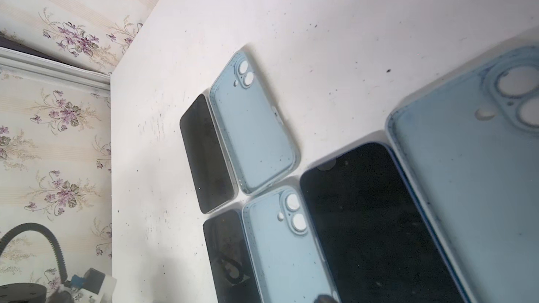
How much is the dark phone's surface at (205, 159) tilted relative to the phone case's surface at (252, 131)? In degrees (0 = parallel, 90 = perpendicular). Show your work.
Normal (right, down, forward): [-0.59, -0.08, -0.80]
Other normal: [-0.61, -0.10, -0.79]
Result: 2°.
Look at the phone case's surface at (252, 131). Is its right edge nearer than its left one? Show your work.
Normal (right, down, forward): [-0.61, -0.10, -0.79]
Result: Yep.
